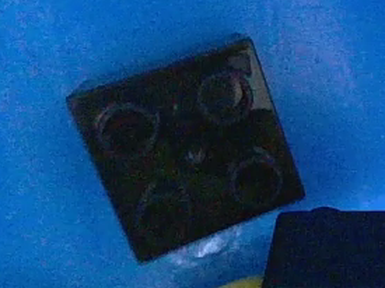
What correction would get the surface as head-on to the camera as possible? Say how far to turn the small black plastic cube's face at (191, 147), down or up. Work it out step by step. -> Normal (right, down, forward): (0.01, 0.22, -0.97)
Result: turn it 13 degrees up
